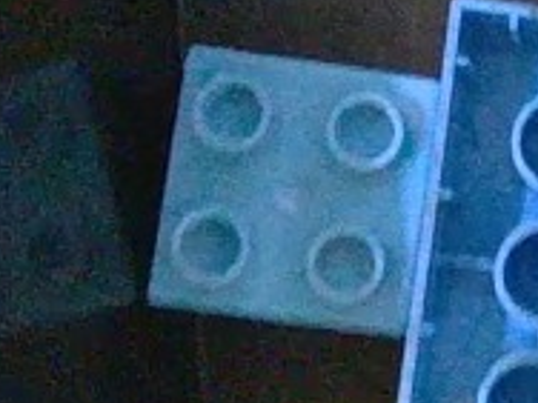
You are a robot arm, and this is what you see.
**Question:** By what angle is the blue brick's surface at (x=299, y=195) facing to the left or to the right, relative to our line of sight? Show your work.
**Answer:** Normal (right, down, forward): (-0.23, -0.04, -0.97)
Result: 12° to the left.

